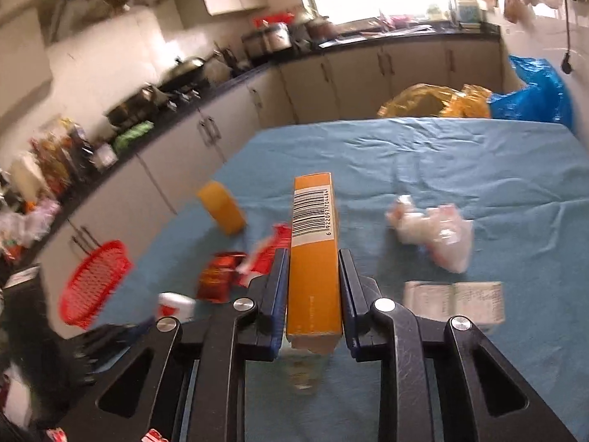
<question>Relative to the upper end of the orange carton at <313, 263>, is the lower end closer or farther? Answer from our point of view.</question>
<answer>closer</answer>
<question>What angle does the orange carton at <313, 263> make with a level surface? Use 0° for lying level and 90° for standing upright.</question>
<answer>4°</answer>
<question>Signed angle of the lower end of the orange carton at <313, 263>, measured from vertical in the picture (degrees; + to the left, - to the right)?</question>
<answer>0</answer>
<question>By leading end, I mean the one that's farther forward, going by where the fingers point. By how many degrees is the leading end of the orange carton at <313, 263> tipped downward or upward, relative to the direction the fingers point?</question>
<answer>upward by 26°</answer>
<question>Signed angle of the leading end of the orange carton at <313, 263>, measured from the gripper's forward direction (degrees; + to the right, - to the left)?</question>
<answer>1</answer>
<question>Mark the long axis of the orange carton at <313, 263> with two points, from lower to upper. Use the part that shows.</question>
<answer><313, 353> and <313, 172></answer>
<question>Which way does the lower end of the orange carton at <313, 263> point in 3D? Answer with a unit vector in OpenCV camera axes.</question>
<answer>(-0.06, 0.74, -0.67)</answer>
